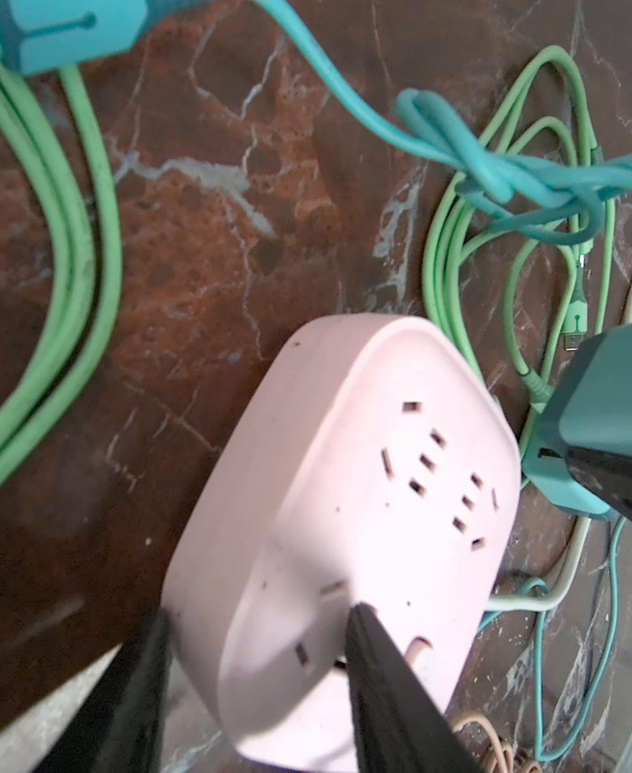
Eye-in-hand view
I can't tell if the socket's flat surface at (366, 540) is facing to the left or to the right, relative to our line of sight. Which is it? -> right
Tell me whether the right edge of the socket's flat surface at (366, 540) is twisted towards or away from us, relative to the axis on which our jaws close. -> away
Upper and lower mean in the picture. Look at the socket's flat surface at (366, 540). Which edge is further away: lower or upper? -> lower
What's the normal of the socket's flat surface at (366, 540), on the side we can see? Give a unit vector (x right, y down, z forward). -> x=0.67, y=0.12, z=-0.73
